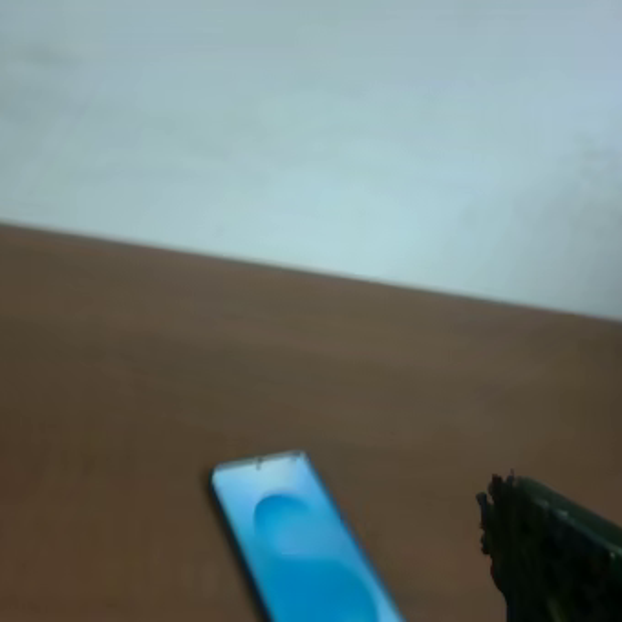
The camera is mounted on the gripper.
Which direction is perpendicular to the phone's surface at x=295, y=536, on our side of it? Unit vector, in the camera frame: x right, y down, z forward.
x=0.28, y=-0.80, z=-0.53

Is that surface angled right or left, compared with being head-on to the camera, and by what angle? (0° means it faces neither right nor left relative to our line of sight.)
right by 20°

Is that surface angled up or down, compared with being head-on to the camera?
up

